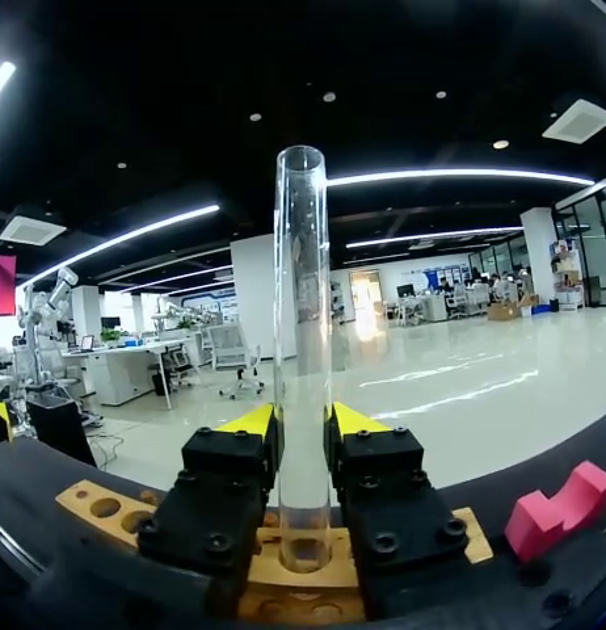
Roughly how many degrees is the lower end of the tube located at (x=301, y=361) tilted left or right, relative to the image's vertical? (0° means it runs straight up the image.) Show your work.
Ends: lower (x=305, y=571); upper (x=302, y=146)
Result: right by 1 degree

